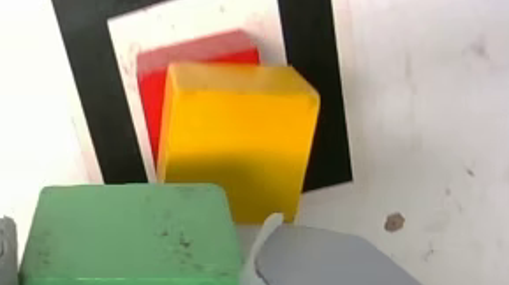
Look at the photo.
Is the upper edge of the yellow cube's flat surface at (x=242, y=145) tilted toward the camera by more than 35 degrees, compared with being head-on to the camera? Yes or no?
no
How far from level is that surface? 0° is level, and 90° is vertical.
4 degrees
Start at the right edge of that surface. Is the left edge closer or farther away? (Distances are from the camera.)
closer
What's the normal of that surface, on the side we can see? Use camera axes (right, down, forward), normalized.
[0.17, 0.36, -0.92]
